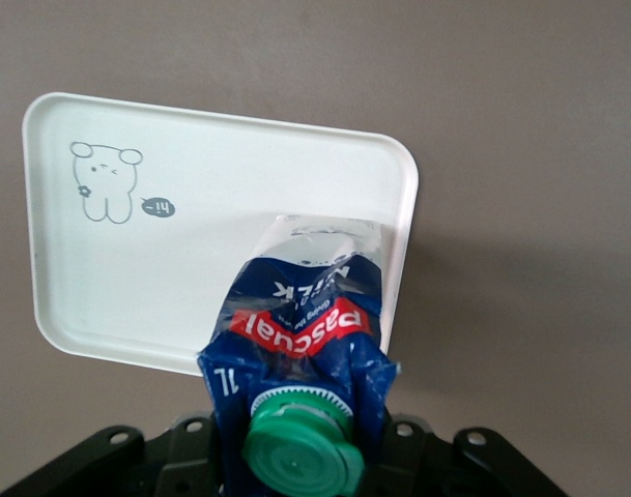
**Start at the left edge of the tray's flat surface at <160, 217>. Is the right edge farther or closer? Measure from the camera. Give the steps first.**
Normal (right, down, forward): x=-0.13, y=0.25, z=-0.96
Result: Closer.

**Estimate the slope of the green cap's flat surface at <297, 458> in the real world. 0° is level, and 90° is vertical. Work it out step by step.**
Normal (right, down, forward): x=-0.22, y=0.32, z=-0.92
Up: x=-0.12, y=0.24, z=-0.96
Result: 8 degrees.

